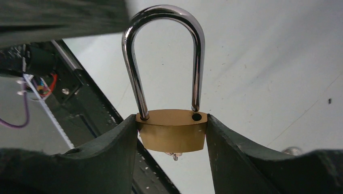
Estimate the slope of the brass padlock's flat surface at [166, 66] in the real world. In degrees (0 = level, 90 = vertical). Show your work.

Normal (right, down, forward): [-0.27, -0.02, -0.96]
Up: [-0.26, -0.03, -0.97]
Result: 1 deg

